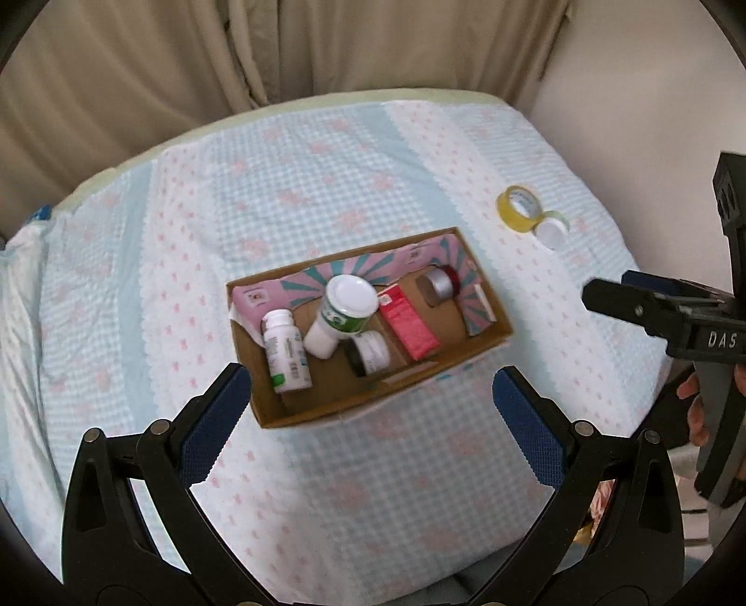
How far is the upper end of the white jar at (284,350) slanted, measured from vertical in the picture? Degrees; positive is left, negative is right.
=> 13
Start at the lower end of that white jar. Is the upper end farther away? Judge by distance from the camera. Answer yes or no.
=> yes
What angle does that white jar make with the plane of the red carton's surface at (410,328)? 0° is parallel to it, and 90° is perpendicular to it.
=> 5°
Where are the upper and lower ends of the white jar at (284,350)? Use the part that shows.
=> (276,310) and (294,391)
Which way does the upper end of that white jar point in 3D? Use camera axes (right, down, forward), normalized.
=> [-0.31, -0.89, 0.35]
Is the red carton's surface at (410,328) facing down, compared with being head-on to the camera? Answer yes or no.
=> no
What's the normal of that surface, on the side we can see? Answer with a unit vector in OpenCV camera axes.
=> [0.04, -0.30, -0.95]
